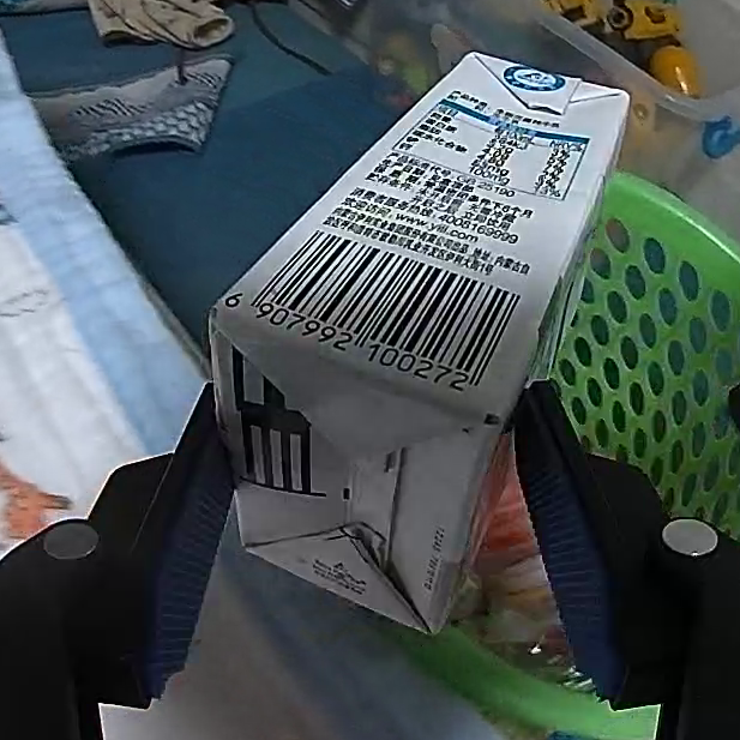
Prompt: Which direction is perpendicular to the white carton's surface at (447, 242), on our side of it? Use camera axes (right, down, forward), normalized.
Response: (0.08, -0.62, -0.78)

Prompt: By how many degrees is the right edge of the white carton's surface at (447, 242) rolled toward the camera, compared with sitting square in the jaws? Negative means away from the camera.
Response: -4

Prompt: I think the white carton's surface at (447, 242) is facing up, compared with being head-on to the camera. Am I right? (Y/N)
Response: Y

